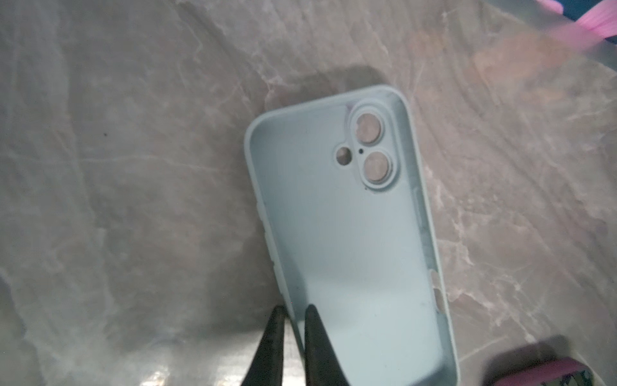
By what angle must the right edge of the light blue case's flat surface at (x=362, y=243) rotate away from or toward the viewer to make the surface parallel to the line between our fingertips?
Turn it toward the viewer by 11 deg.
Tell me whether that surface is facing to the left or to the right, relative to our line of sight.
Right.
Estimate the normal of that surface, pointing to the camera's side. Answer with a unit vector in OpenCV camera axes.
[0.25, 0.03, -0.97]
